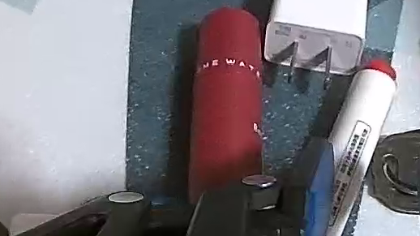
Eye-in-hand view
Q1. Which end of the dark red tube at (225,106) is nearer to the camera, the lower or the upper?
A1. the lower end

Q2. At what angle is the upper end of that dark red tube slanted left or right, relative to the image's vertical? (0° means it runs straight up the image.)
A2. right by 5 degrees

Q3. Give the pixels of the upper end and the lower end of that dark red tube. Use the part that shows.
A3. (235,8) and (218,205)

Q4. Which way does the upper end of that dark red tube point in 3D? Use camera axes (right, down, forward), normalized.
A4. (0.09, -0.84, 0.53)

